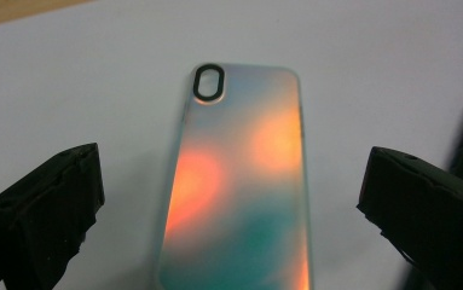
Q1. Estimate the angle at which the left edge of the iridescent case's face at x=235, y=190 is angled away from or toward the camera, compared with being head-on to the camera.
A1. toward by 6 degrees

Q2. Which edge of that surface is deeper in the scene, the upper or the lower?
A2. upper

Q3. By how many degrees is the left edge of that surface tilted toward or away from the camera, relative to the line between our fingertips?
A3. 0 degrees

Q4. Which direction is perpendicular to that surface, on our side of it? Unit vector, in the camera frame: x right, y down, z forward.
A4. [0.08, -0.47, -0.88]

